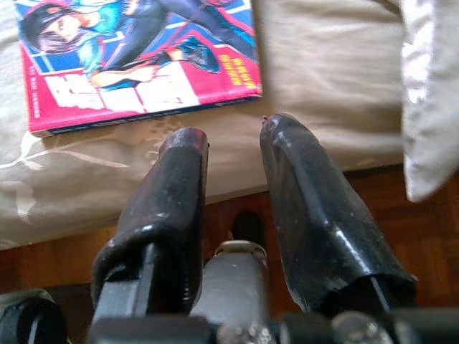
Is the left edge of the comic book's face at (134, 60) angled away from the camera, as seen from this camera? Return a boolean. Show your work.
Normal (right, down, forward): [-0.12, -0.01, -0.99]
Result: true

